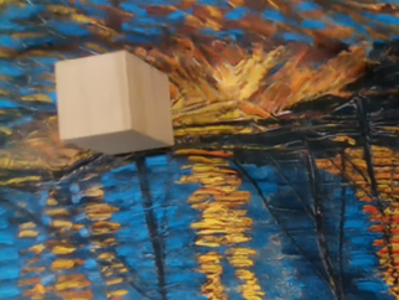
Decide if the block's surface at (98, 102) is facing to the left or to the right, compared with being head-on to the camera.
Left.

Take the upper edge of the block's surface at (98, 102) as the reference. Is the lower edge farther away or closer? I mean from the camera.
Closer.

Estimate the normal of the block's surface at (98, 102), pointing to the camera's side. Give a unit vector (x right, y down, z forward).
(-0.45, -0.19, -0.87)

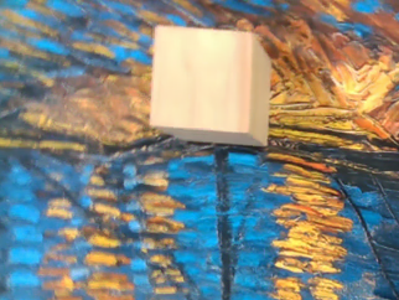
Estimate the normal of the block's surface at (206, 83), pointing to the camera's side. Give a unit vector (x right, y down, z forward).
(-0.28, -0.11, -0.95)

